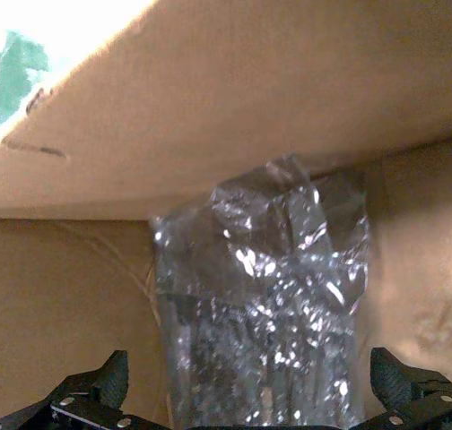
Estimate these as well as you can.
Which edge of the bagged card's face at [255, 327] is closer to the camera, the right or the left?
Right.
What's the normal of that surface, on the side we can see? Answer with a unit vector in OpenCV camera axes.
(-0.60, -0.03, -0.80)
